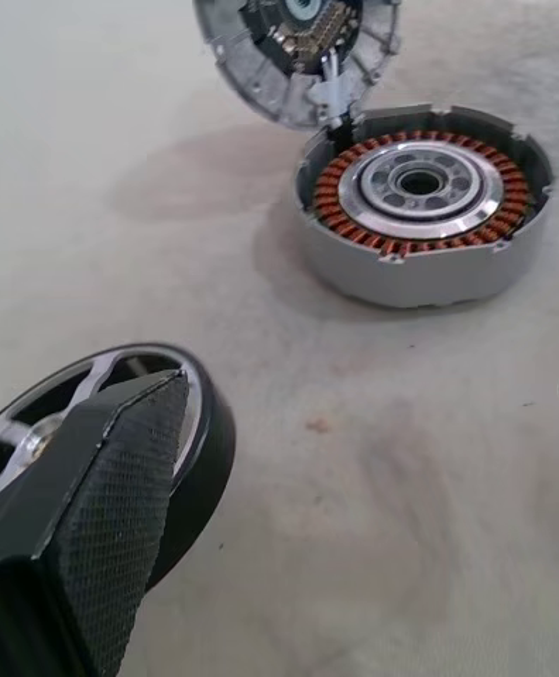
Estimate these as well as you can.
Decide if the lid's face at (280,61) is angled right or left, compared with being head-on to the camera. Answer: right
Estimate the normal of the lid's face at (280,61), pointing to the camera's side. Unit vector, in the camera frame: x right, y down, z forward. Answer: [0.51, 0.26, -0.82]
